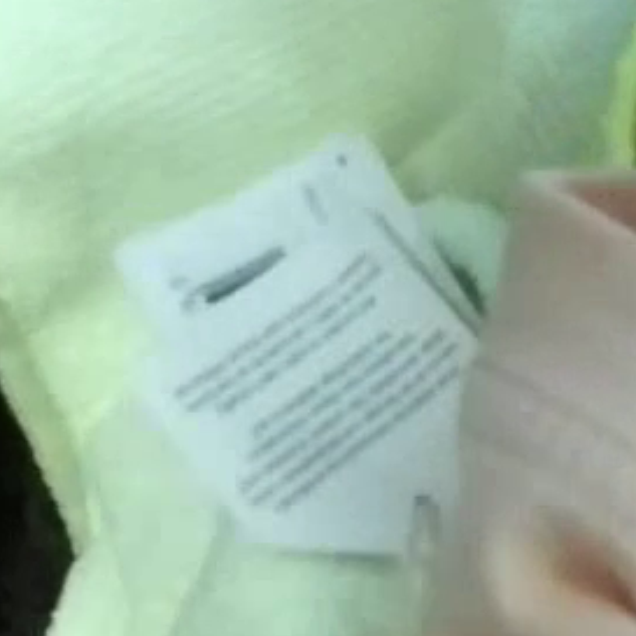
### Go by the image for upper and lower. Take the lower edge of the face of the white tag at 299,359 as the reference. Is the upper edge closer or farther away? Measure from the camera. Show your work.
Normal (right, down, forward): [-0.31, -0.43, -0.85]
Result: farther away

